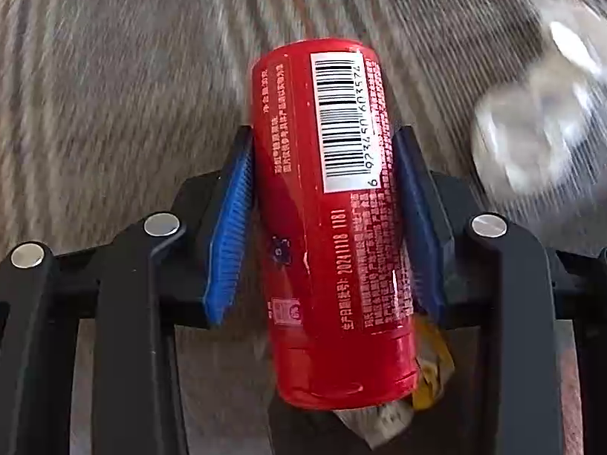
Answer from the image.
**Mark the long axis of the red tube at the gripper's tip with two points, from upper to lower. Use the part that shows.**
x=312, y=40 and x=346, y=408

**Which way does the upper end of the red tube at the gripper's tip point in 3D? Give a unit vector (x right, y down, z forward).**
x=-0.08, y=-1.00, z=-0.01

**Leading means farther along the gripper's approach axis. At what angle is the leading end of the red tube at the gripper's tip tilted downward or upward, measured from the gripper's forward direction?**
50 degrees up.

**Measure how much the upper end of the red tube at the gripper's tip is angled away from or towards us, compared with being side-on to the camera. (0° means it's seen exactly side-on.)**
1 degree towards.

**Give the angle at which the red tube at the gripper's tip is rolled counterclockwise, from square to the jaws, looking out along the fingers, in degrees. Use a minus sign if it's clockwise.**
7

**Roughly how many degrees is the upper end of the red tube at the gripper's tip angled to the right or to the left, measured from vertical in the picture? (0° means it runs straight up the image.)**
5 degrees left.

